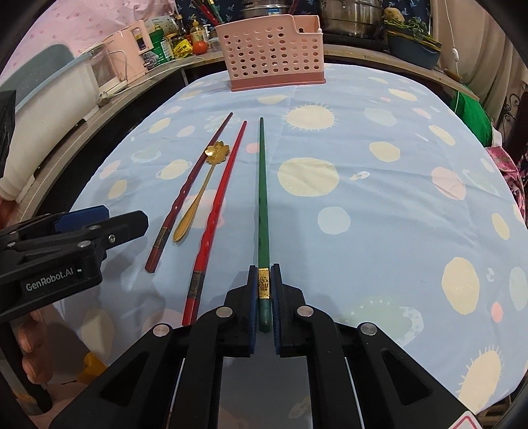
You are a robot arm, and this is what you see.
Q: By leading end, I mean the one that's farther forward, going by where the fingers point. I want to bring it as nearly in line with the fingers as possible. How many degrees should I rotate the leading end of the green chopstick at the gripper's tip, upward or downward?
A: Turn it down by 38 deg
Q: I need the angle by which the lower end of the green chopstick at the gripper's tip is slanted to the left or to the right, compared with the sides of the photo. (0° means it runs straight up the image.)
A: Right by 1 deg
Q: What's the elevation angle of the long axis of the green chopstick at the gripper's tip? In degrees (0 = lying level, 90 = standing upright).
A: 3 deg
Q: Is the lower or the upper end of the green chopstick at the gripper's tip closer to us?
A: Lower
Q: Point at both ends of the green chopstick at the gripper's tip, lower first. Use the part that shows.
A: (264, 332) and (261, 117)
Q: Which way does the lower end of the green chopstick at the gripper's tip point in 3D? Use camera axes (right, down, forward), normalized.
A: x=0.01, y=0.77, z=-0.64
